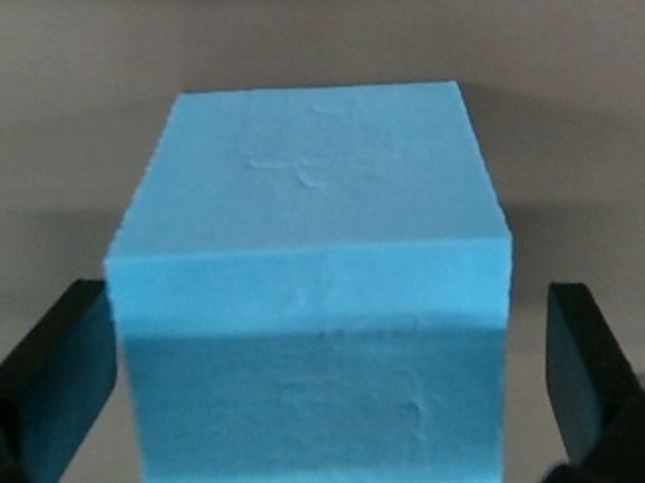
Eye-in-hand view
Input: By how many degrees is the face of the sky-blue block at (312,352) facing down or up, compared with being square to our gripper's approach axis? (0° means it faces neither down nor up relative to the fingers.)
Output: 11° down.
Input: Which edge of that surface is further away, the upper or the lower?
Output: Lower.
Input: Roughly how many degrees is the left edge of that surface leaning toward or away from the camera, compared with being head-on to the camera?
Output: 1° away.
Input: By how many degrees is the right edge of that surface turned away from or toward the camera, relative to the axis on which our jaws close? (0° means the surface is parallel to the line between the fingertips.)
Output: 3° away.
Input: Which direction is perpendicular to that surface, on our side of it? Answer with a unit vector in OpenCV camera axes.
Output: (-0.01, 0.54, -0.84)
